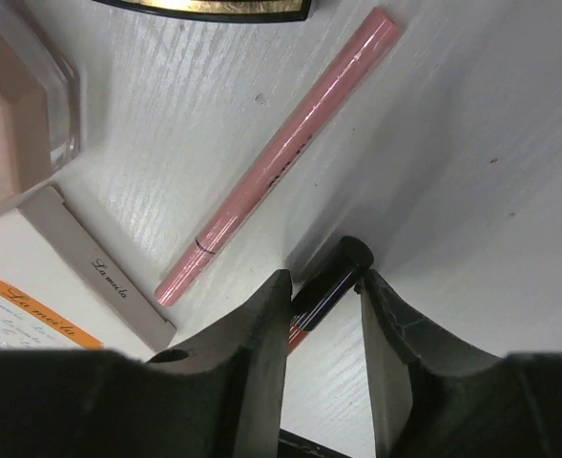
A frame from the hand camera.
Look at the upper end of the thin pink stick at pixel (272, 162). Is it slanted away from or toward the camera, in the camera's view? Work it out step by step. Ends: upper (389, 16); lower (160, 303)
Axis, lower to upper (right, down, forward): (0.56, -0.62, -0.55)
Result: Toward.
